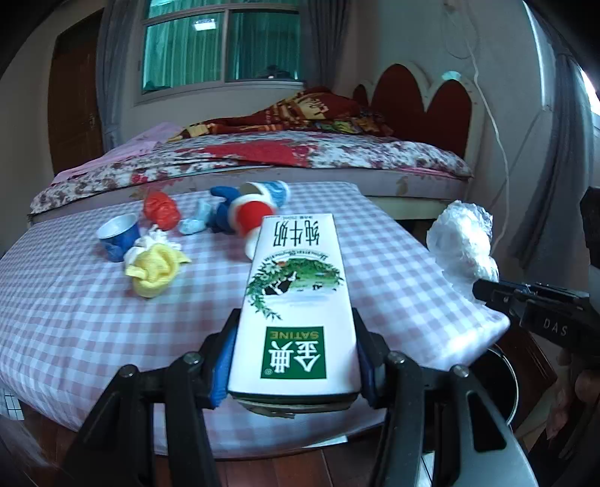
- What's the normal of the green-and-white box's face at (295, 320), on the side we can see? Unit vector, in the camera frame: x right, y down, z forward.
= x=-0.03, y=-0.79, z=-0.61
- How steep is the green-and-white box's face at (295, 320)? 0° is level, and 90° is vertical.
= 7 deg
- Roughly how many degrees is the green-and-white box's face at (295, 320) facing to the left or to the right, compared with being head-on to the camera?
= 3 deg left
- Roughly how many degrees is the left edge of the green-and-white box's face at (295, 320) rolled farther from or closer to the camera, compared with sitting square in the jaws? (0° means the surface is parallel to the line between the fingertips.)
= 3 deg farther
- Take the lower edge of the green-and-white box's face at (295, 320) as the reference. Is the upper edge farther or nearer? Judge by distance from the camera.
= farther
